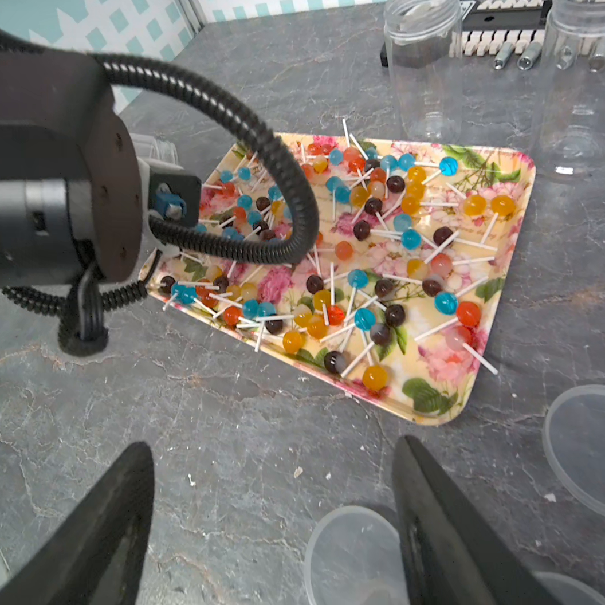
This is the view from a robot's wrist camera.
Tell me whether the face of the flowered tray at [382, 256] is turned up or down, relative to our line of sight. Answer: Up
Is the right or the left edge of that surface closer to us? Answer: The right edge
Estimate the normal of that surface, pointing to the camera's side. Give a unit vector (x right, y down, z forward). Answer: [-0.29, -0.51, -0.81]
